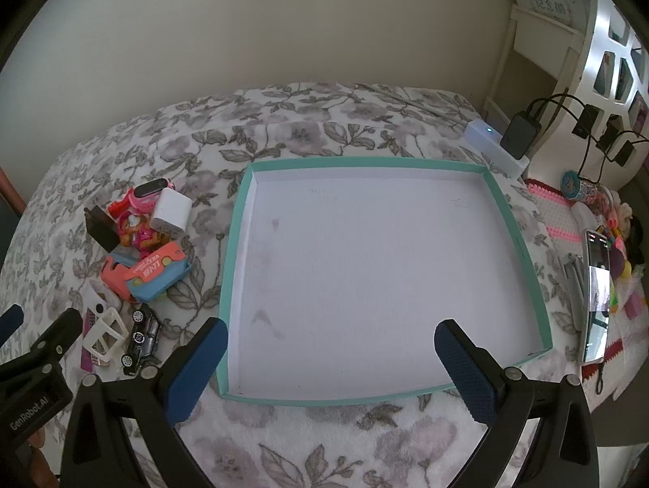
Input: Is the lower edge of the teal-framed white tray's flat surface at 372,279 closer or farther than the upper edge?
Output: closer
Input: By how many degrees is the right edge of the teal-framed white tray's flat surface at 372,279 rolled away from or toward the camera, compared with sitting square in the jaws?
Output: 0°
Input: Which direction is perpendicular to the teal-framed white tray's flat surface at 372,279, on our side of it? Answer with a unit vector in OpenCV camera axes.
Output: (-0.02, -0.50, -0.87)
